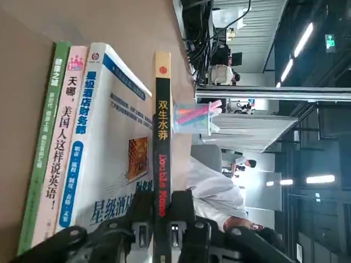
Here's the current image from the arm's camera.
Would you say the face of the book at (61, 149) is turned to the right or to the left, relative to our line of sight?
left
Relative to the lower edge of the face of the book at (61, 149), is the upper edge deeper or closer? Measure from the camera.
deeper
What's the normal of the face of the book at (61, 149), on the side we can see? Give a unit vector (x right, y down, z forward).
x=-0.19, y=-0.19, z=-0.96
